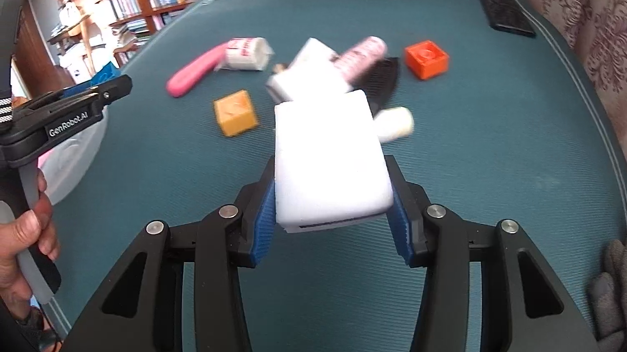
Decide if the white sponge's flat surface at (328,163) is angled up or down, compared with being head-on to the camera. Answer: up
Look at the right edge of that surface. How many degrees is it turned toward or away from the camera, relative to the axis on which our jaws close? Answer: 5 degrees toward
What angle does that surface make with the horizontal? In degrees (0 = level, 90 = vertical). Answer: 10 degrees
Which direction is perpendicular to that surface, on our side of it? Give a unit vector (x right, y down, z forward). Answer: (-0.14, -0.35, -0.93)
